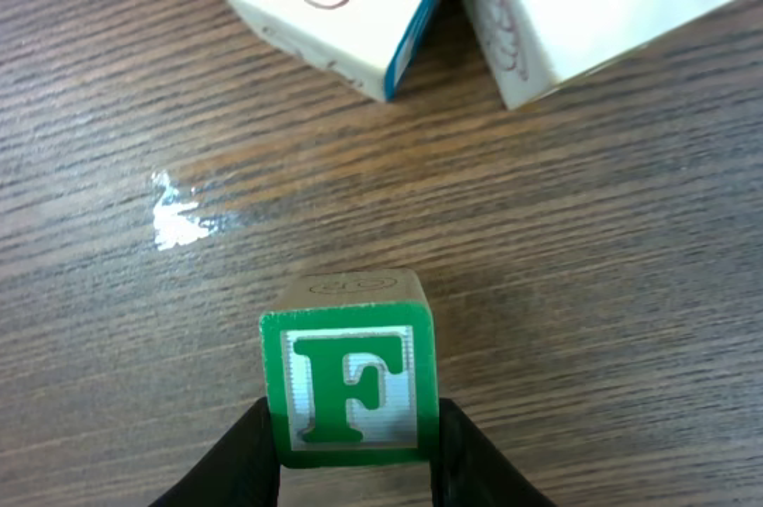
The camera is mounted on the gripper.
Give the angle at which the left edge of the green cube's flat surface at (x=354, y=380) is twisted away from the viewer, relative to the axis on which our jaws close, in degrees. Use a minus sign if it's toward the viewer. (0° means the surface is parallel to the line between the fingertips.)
3

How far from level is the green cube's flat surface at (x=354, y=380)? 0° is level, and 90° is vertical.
3°

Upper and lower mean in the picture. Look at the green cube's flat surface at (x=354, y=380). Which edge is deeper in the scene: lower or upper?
Lower

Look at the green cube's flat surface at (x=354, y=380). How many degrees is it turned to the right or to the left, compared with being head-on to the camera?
3° left

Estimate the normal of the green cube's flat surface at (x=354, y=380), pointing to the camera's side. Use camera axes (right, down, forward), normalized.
(0.00, 0.12, -0.99)

